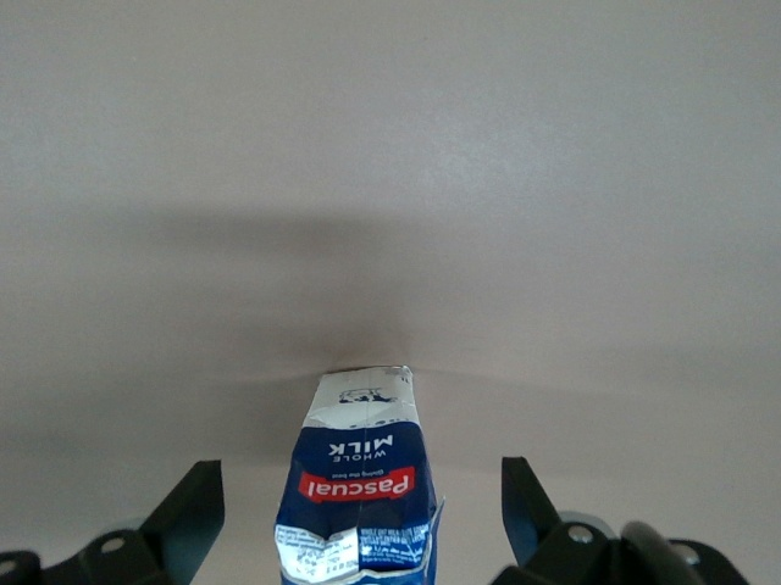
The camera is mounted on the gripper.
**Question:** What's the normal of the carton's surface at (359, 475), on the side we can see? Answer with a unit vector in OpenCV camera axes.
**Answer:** [-0.06, -0.98, -0.19]

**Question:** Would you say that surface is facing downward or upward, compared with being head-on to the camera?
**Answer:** up

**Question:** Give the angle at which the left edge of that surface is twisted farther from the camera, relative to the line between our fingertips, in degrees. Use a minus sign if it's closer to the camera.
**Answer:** 3

